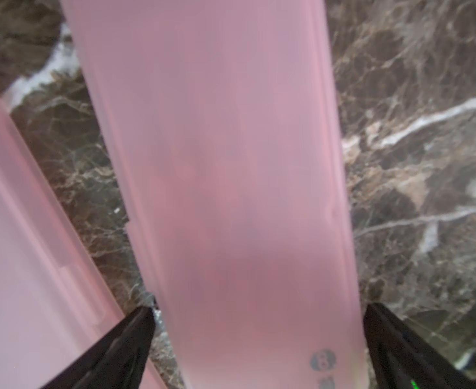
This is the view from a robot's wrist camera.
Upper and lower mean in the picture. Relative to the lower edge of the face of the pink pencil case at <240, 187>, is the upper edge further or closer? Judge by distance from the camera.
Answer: Closer.
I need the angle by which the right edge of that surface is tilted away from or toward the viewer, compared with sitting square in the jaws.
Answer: 1° away.
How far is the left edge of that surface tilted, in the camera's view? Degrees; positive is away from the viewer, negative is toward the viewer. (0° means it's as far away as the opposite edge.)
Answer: 3
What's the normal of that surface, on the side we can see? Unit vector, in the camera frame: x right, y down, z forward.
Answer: (-0.06, 0.19, -0.98)
